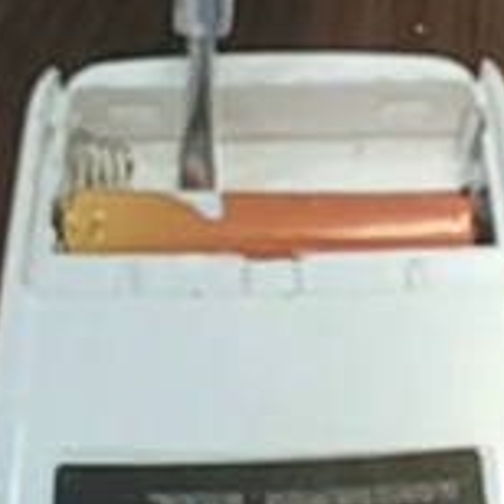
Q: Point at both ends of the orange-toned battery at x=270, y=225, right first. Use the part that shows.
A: x=476, y=216 and x=63, y=229
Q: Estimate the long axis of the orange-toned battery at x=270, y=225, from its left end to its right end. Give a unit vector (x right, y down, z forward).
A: x=1.00, y=-0.03, z=-0.01
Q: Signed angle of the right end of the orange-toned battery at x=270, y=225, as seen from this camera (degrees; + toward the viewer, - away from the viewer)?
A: -1
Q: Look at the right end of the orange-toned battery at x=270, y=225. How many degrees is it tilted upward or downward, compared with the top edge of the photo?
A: upward by 2°
